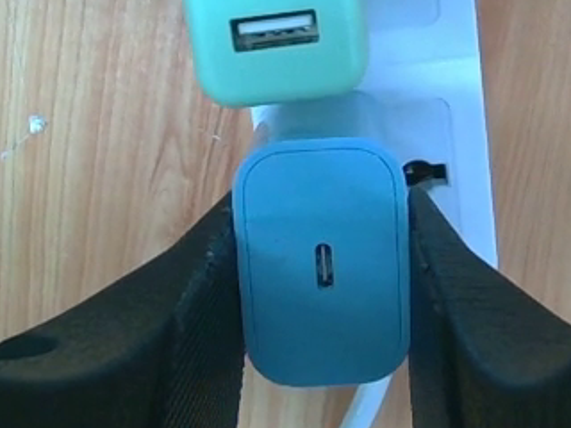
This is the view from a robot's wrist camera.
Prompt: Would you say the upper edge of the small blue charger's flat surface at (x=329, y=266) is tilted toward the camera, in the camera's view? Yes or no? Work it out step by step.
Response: Normal (right, down, forward): (-0.08, 0.31, -0.95)
Result: Yes.

